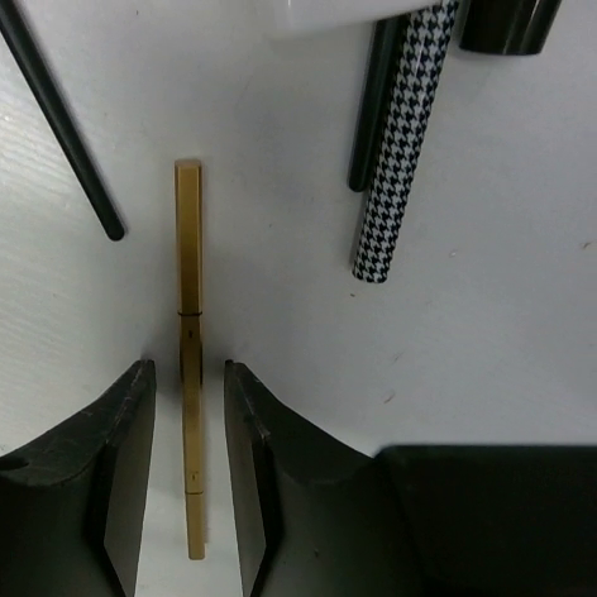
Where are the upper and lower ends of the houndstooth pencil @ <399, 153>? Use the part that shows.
<435, 0> and <368, 282>

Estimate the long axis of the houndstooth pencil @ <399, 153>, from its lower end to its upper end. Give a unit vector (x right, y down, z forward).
x=0.13, y=-0.84, z=-0.53

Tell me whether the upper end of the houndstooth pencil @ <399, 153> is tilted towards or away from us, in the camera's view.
towards

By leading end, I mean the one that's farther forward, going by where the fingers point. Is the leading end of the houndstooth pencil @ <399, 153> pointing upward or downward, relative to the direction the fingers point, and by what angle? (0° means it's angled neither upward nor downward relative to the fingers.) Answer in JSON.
{"direction": "up", "degrees": 75}

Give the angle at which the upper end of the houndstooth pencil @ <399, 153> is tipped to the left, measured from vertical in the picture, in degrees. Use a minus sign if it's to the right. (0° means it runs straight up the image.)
-13

